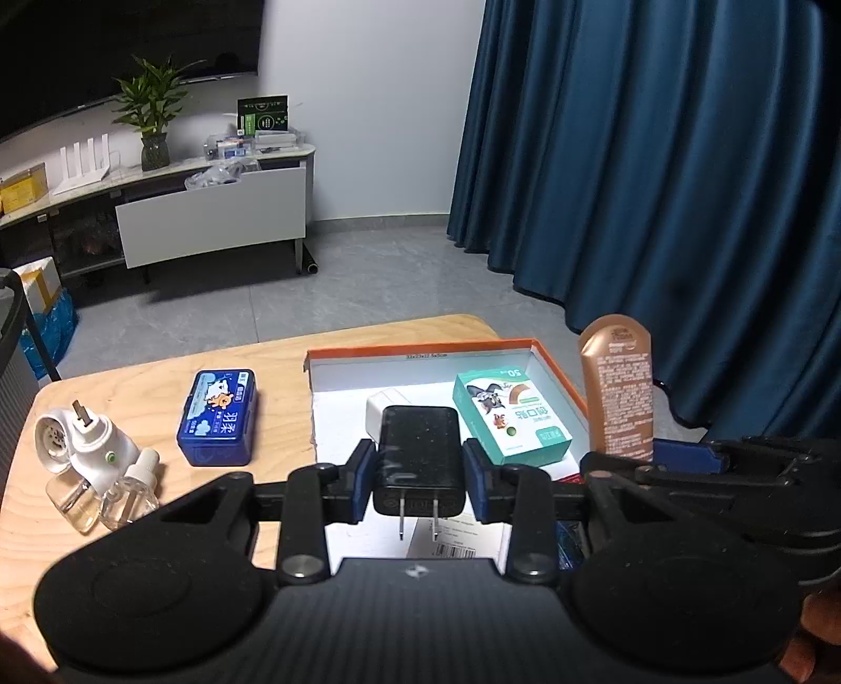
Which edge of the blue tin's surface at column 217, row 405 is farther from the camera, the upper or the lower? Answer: Upper
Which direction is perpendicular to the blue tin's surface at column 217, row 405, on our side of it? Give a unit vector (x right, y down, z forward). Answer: (0.11, -0.82, -0.56)
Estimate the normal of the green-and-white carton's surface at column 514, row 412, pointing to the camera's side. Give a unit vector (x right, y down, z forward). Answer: (0.12, -0.80, -0.58)
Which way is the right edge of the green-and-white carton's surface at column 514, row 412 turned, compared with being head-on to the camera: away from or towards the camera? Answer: Away
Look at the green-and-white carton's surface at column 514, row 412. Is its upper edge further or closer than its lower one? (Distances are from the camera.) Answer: Further
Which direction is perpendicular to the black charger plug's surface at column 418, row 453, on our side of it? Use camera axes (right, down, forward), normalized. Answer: (0.01, -0.86, -0.51)
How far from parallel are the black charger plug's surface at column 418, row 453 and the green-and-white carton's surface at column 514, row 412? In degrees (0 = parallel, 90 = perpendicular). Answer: 8 degrees
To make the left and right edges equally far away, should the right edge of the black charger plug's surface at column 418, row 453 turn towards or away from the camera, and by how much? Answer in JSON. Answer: {"turn": "towards", "degrees": 1}
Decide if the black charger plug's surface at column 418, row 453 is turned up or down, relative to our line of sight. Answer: Up
